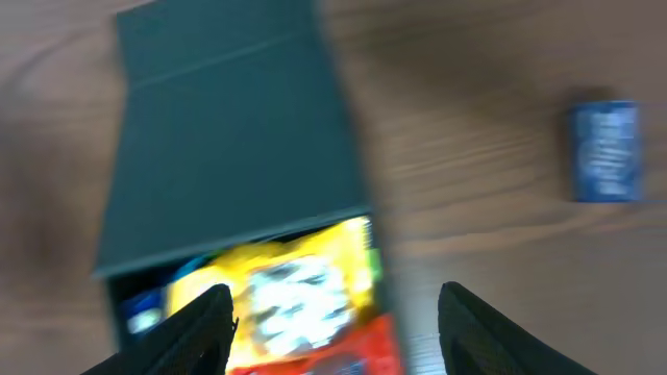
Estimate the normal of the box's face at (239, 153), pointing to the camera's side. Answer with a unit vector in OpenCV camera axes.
[-0.19, -0.44, -0.88]
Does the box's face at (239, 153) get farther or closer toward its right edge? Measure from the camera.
Closer.
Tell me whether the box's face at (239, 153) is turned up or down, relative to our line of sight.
Up.
